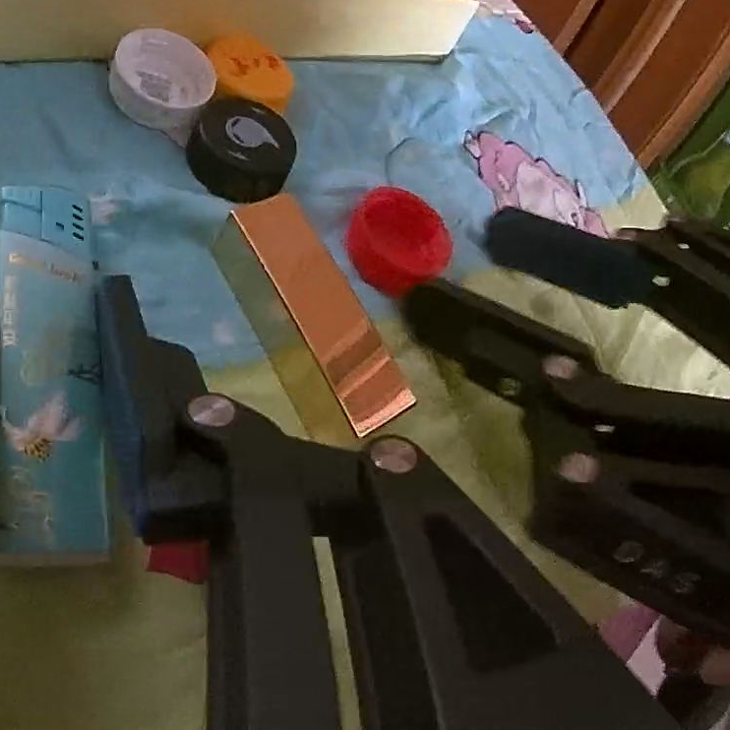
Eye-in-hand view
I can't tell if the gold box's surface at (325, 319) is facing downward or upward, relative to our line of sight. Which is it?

upward

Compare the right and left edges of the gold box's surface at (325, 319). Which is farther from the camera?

the right edge

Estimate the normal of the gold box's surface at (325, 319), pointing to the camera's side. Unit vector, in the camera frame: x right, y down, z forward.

x=0.47, y=-0.34, z=-0.81

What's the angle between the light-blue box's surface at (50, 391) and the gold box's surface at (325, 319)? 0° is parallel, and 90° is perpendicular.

9 deg

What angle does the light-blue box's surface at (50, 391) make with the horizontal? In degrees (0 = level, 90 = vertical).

4 deg

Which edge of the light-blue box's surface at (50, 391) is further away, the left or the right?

the right edge

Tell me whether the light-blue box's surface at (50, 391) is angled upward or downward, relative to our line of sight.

upward

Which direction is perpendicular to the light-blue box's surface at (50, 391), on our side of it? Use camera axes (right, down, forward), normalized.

x=0.60, y=-0.32, z=-0.73

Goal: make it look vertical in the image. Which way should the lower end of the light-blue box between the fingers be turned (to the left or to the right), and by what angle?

turn it 1 deg to the left

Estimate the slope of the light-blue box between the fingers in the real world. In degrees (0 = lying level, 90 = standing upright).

3 deg

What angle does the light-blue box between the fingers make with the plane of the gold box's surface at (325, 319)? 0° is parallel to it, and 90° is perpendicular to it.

2 deg

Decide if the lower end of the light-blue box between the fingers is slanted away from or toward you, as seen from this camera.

toward me

